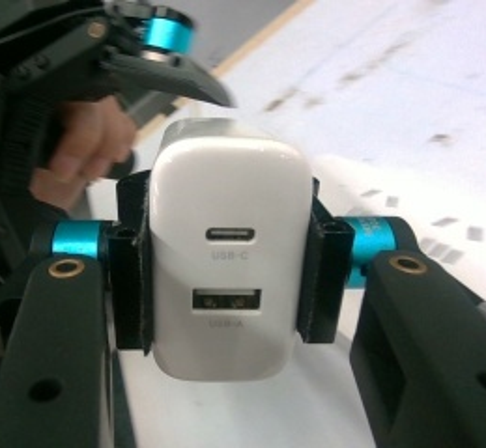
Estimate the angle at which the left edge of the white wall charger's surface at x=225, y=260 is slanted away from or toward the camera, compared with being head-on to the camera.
Toward by 5 deg
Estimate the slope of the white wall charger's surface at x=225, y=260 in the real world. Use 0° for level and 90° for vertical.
68 deg
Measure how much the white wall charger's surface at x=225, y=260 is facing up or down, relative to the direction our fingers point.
Up by 2 deg
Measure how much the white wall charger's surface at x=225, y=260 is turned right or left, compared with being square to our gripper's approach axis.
Left by 1 deg
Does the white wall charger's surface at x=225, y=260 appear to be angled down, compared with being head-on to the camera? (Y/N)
Y
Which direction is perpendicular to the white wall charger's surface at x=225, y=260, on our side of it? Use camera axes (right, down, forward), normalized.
x=0.13, y=0.28, z=-0.95
